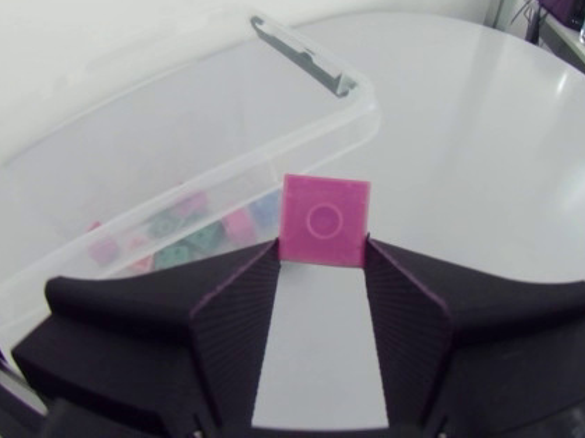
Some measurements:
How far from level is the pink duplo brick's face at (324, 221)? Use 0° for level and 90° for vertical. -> 34 degrees
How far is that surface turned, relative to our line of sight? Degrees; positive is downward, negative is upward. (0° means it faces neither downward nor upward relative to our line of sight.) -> 3
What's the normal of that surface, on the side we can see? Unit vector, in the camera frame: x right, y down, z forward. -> x=-0.10, y=0.05, z=-0.99
